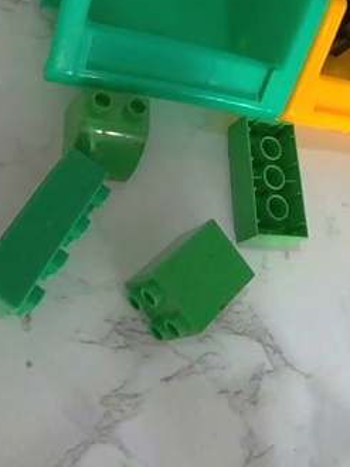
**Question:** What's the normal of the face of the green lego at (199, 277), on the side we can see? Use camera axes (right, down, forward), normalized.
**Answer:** [0.41, -0.23, -0.88]

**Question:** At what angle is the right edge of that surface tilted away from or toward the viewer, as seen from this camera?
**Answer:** 27° away from the viewer.

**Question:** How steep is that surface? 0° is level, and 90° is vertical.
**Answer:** 1°.

